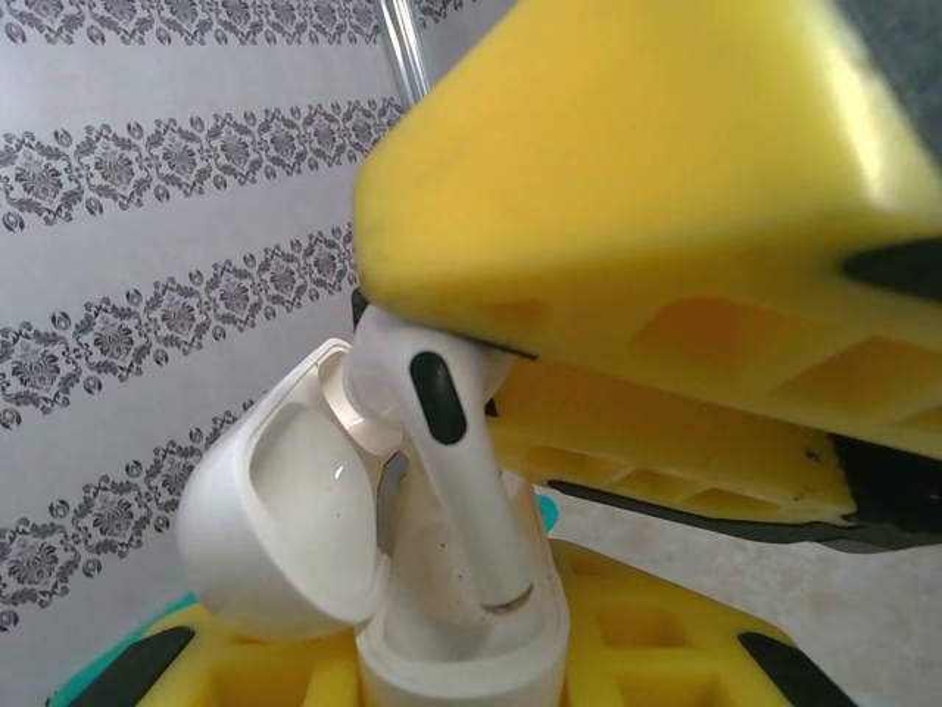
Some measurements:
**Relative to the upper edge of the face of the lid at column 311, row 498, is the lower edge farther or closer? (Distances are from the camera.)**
Closer.

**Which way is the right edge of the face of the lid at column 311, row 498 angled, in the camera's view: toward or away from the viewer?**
Away from the viewer.

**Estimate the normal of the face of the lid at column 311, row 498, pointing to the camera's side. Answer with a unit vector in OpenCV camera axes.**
(0.80, -0.57, -0.19)

